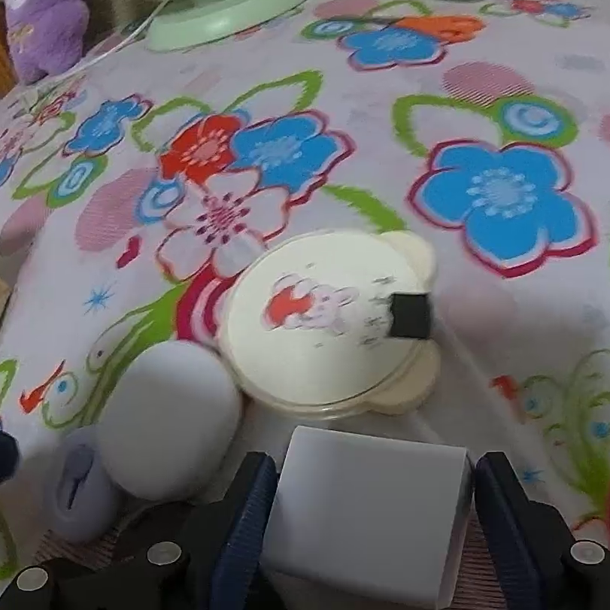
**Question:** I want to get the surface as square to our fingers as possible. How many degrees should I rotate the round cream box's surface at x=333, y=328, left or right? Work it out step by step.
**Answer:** Normal (right, down, forward): [-0.24, -0.54, -0.81]
Fingers: [0.15, -0.17, 0.97]
Result: Turn it 9 deg right.

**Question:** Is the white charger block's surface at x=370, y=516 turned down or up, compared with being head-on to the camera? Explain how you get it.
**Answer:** Normal (right, down, forward): [-0.35, -0.56, -0.75]
Result: Up.

